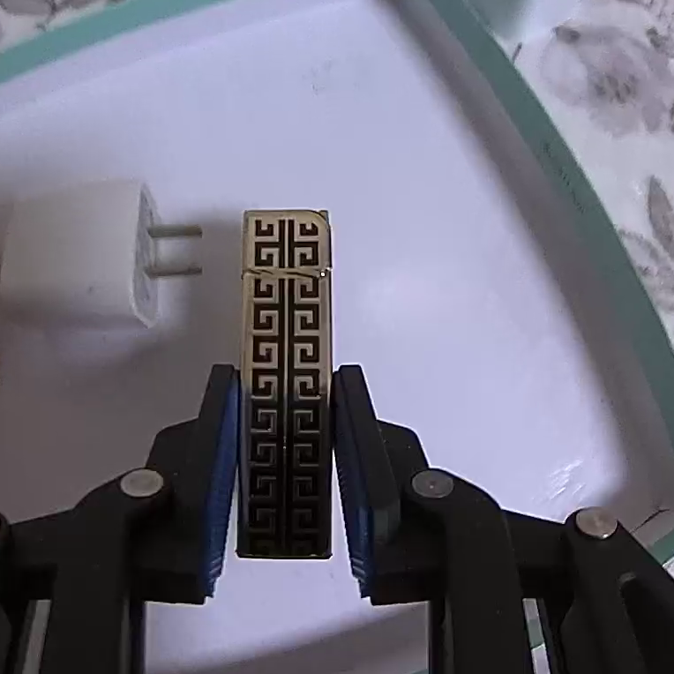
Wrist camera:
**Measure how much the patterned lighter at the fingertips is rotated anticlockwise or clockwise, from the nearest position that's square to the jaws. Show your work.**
Ends: upper [287, 211]; lower [288, 558]
Axis, lower to upper (right, down, forward): (-0.02, -0.99, 0.11)
Fingers: (-0.10, -0.43, 0.90)
Result: 0 deg

